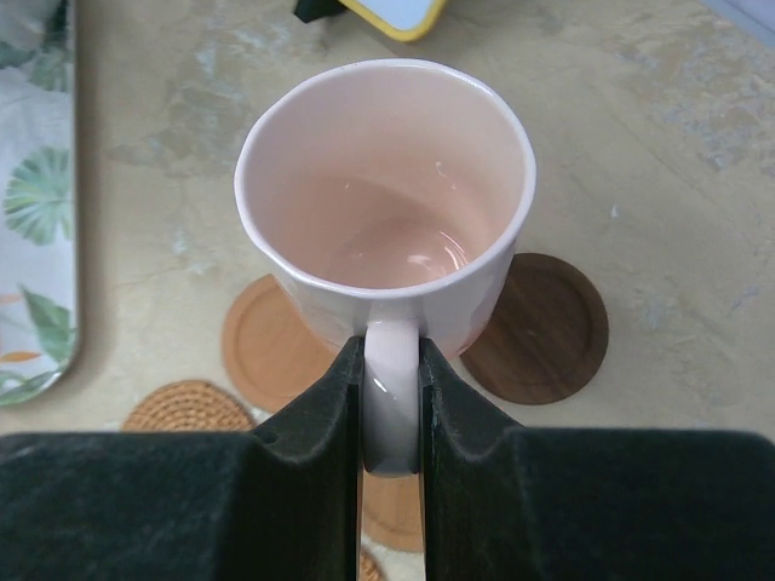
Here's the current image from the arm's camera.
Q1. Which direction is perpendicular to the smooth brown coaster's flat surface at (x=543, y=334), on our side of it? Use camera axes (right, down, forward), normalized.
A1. x=-0.11, y=-0.15, z=-0.98

